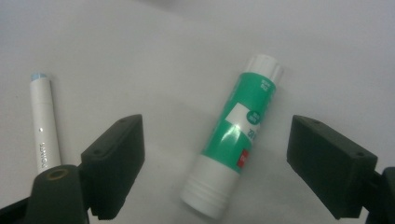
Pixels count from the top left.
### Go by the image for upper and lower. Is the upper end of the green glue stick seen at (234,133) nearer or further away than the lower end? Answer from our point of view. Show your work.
Ends: upper (269,56); lower (199,211)
Axis, lower to upper (right, down, forward): x=0.45, y=-0.87, z=0.23
Result: further away

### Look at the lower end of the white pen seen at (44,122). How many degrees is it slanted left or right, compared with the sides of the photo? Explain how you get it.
Ends: lower (50,170); upper (38,74)
Result: 7° right

